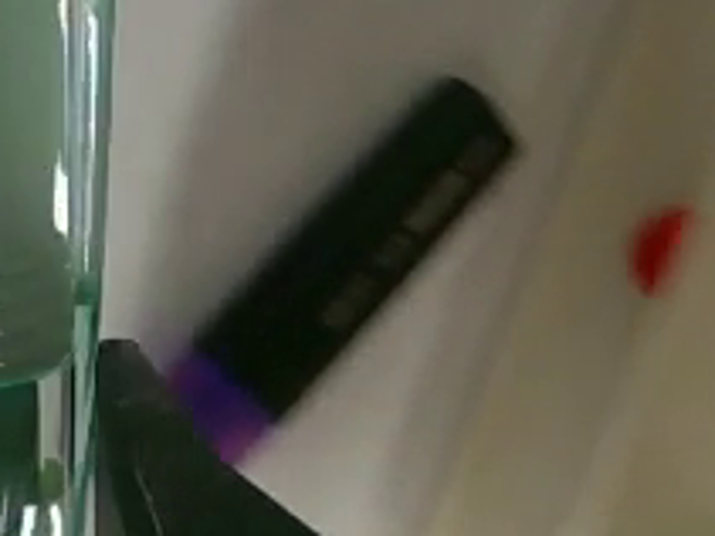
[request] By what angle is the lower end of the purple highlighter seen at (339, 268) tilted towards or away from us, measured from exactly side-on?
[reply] towards us by 8°
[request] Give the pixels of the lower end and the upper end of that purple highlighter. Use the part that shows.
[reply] (192, 429) and (491, 101)
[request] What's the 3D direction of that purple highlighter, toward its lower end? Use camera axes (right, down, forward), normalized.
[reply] x=-0.66, y=0.74, z=-0.14
